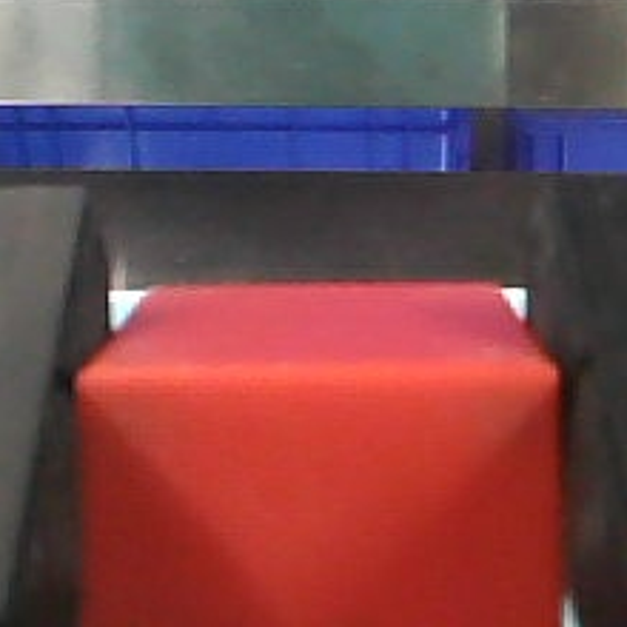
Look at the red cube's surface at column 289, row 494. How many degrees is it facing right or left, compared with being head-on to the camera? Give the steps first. Normal (right, down, forward): [0.05, 0.37, -0.93]
Result: Right by 2 deg
